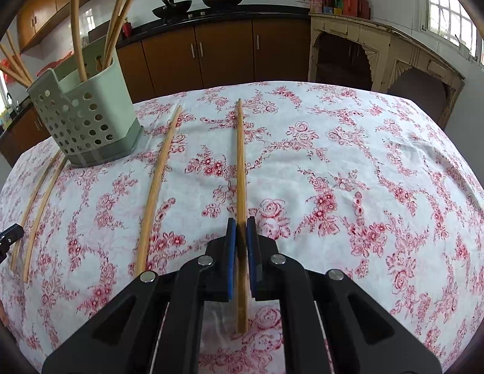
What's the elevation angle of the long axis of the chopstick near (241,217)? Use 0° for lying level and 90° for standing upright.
0 degrees
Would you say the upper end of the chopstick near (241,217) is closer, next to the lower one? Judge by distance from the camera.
No
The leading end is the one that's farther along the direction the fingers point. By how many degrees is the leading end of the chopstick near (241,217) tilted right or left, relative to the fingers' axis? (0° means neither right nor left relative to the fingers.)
Left by 1 degree
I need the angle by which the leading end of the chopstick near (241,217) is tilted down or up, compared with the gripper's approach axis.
Up by 35 degrees
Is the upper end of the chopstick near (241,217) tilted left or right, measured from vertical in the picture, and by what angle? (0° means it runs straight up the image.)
Left by 1 degree
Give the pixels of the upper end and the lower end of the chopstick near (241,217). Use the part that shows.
(240,98) and (242,333)
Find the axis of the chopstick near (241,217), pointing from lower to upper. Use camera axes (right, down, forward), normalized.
x=-0.01, y=-0.79, z=0.61
